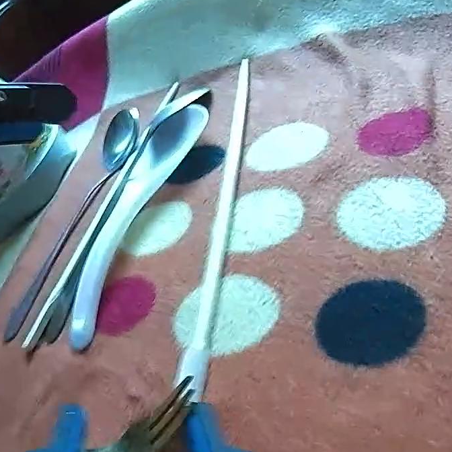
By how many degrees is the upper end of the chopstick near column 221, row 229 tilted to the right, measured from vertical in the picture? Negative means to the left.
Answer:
10
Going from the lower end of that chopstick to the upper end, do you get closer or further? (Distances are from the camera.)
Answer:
Further
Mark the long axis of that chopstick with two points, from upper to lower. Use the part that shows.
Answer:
column 246, row 58 and column 186, row 399
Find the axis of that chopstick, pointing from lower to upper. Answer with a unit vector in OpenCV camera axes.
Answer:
x=0.14, y=-0.79, z=0.60
